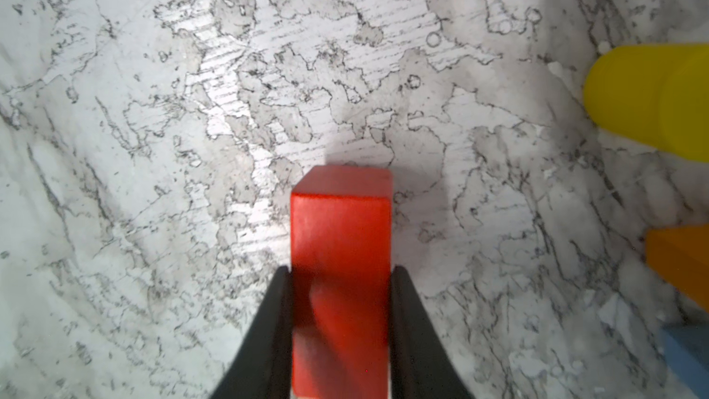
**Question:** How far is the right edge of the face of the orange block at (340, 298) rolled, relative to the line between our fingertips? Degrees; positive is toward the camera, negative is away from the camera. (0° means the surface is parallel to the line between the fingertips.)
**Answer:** 6

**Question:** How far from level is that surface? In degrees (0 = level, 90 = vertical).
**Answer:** 6°.

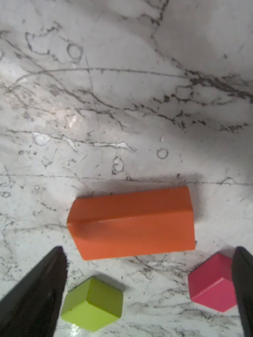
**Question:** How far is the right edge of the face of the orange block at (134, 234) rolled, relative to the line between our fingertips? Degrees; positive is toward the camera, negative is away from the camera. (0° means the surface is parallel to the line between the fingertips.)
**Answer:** 0

